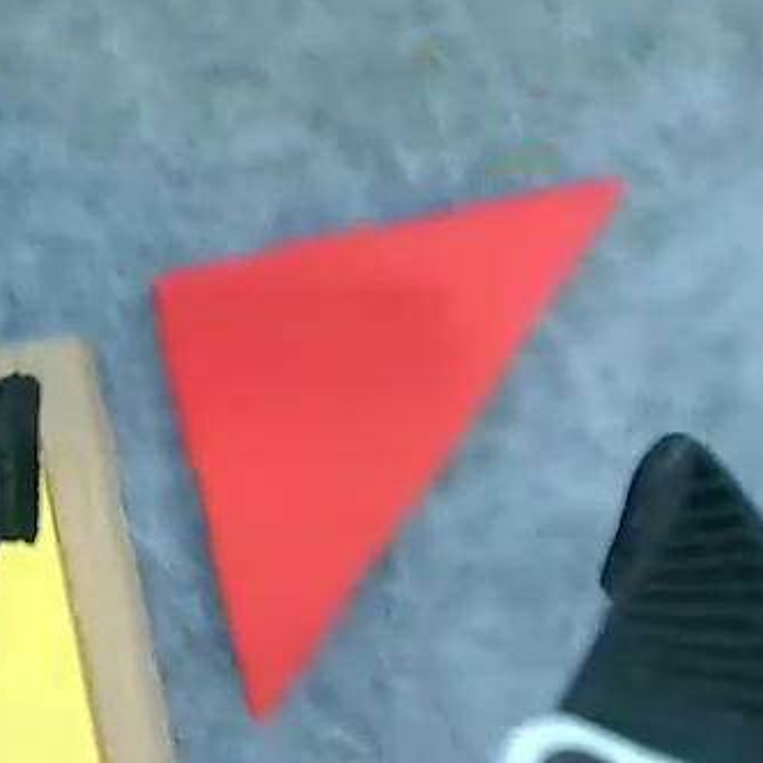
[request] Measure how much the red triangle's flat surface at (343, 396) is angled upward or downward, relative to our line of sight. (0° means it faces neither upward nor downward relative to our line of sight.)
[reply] down by 9°
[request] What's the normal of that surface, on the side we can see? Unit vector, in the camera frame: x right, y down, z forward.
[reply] (0.02, 0.14, -0.99)
